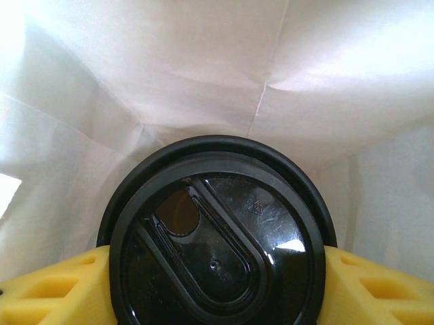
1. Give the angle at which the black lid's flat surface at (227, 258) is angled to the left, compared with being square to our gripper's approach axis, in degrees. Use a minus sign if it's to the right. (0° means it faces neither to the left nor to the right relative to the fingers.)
0
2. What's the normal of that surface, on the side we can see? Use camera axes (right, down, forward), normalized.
x=-0.02, y=-0.10, z=-0.99
